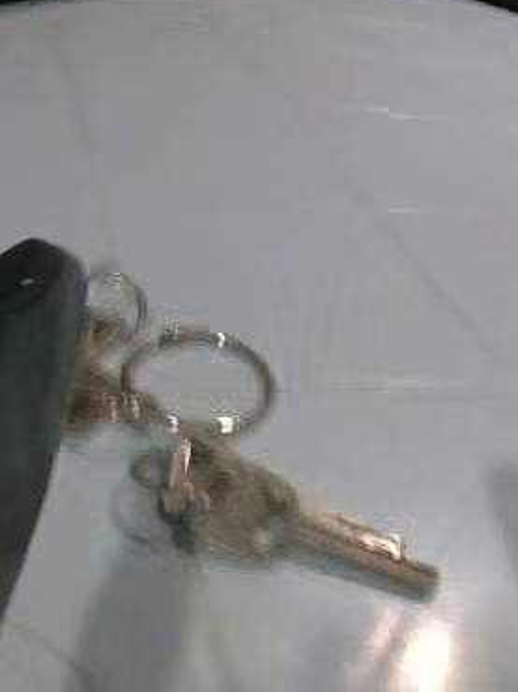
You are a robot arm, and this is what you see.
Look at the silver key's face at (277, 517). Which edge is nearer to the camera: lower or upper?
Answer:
lower
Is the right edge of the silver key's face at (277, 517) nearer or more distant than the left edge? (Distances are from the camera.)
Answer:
more distant
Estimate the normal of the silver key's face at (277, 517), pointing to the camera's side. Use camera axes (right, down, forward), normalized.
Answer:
(0.16, -0.76, -0.63)
